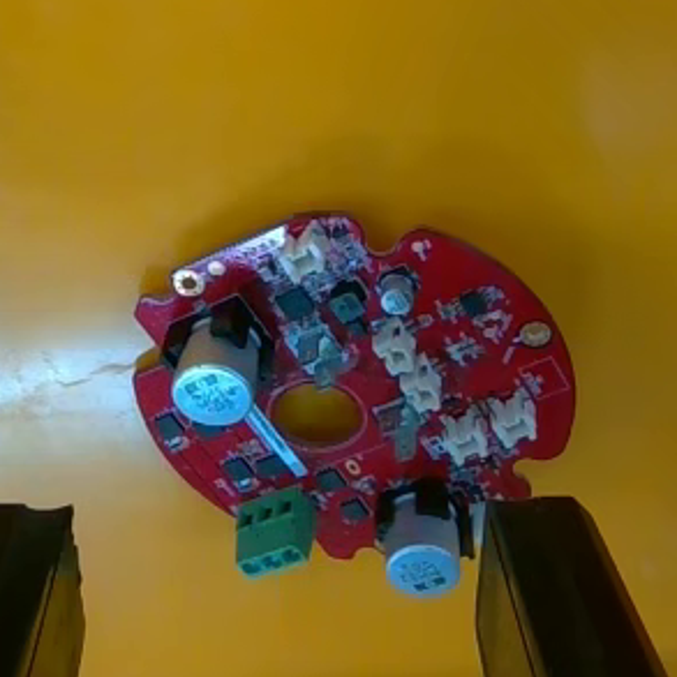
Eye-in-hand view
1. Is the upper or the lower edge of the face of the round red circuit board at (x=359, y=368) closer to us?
The upper edge.
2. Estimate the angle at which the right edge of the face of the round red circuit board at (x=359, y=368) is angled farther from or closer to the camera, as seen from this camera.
1° closer to the camera.
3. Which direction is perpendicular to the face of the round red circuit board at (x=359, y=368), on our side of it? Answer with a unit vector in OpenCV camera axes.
[-0.04, 0.65, -0.76]
